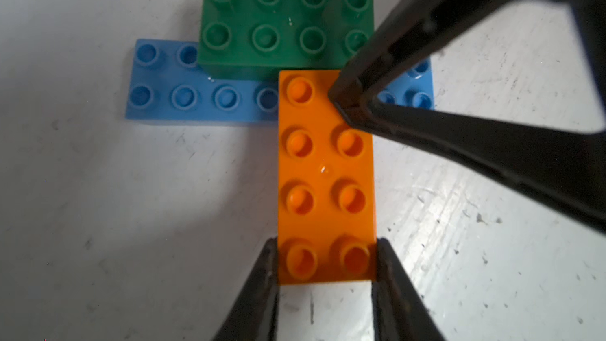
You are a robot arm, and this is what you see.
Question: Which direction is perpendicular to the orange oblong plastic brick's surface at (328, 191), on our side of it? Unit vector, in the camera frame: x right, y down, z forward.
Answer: [0.03, 0.01, -1.00]

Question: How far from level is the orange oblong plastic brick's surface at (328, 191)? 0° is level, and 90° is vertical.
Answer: 2°.

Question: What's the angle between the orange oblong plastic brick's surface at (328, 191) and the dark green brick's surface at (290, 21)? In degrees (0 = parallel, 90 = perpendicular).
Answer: 3°.

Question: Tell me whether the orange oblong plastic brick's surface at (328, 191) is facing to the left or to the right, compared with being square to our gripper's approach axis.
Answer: Right.

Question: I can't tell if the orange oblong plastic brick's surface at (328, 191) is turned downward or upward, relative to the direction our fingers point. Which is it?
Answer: Up.

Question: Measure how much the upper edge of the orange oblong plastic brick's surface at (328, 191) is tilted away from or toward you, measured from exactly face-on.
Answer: Toward by 4°.

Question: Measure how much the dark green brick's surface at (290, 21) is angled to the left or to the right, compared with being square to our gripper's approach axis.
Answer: Right by 7°.

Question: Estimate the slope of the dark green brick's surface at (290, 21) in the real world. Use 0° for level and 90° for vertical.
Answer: 2°.

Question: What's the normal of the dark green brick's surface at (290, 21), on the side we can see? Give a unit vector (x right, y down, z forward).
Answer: [0.01, 0.07, -1.00]

